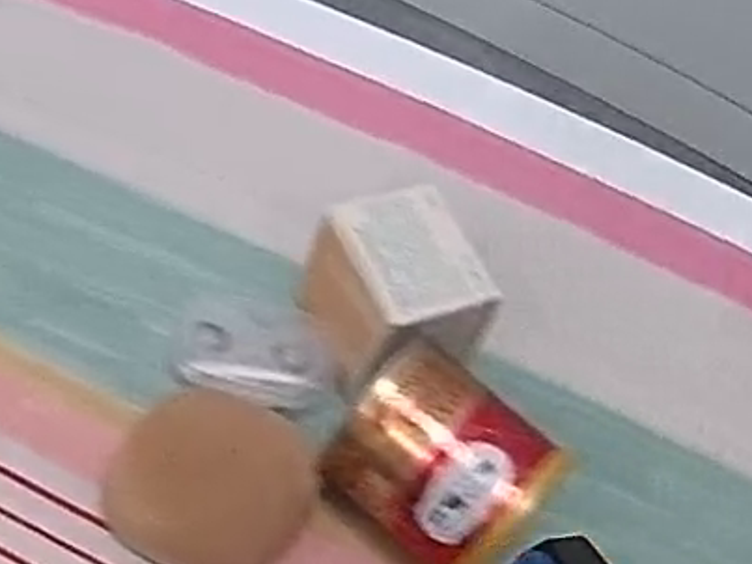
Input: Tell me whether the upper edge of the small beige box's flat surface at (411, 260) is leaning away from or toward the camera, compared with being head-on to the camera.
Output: Away from the camera.
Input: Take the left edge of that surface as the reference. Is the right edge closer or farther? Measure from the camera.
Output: Farther.
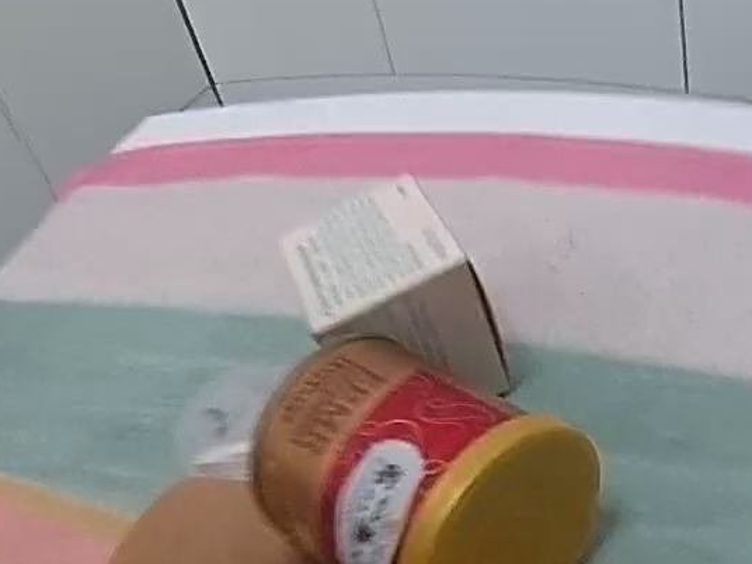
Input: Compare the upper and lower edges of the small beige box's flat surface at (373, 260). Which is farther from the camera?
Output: The upper edge.
